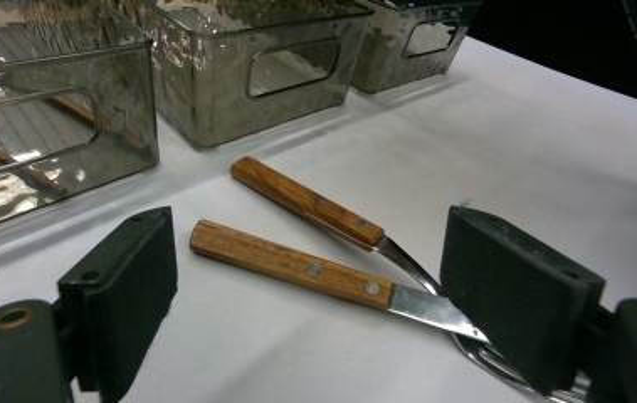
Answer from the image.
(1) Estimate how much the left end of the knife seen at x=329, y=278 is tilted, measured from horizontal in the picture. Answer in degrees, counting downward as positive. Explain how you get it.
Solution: Ends: left x=191, y=235; right x=489, y=327
Result: -17
